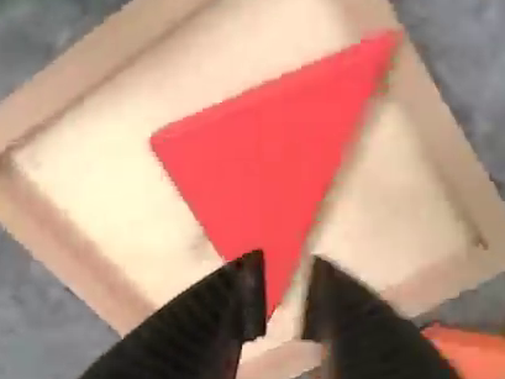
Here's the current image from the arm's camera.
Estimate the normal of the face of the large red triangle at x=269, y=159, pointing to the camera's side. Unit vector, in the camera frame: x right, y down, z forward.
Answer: (-0.03, 0.45, -0.89)
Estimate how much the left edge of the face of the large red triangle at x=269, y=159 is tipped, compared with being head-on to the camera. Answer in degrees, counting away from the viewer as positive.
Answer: 0
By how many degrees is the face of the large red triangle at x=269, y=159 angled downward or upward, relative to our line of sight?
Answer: 24° down.
